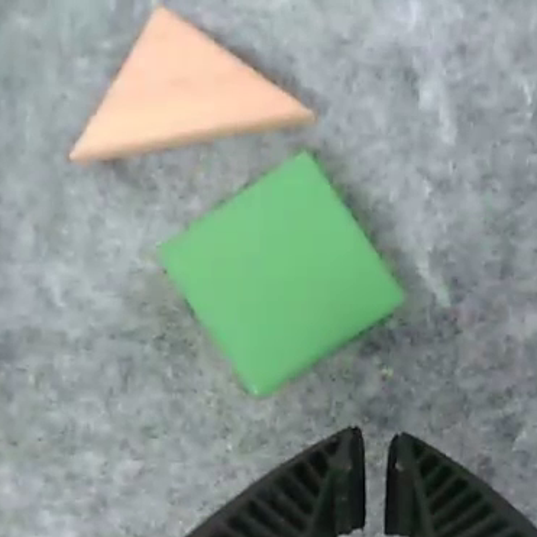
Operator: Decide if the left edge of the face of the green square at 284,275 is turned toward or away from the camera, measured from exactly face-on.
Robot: Away.
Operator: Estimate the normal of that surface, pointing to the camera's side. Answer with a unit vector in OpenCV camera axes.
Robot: x=-0.18, y=-0.12, z=-0.98
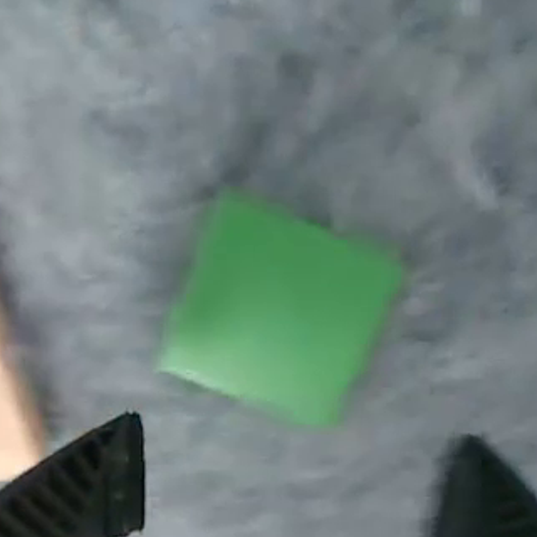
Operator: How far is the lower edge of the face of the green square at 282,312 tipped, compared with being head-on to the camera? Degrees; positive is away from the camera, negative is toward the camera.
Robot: 10
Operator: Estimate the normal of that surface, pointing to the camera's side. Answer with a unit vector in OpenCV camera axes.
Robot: x=0.00, y=0.11, z=-0.99
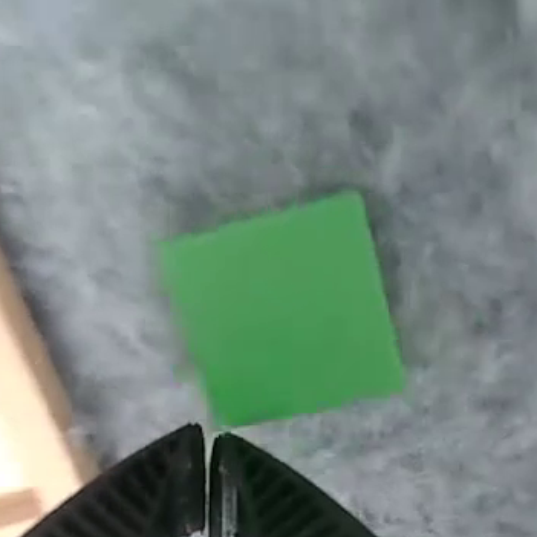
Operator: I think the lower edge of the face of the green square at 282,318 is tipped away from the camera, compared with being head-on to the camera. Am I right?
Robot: Yes.
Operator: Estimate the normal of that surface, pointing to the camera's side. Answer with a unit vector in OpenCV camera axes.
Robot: x=-0.06, y=0.23, z=-0.97
